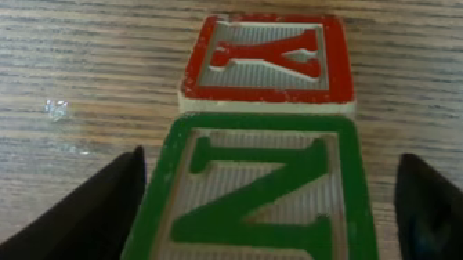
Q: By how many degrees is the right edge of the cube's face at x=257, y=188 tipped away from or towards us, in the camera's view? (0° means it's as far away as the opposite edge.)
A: 3° towards
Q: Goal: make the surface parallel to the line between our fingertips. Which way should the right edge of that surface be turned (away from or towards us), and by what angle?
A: Turn it 1° away from us
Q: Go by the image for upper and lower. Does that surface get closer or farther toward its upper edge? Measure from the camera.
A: Farther
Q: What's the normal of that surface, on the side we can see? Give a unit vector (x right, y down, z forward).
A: x=-0.07, y=-0.68, z=-0.73
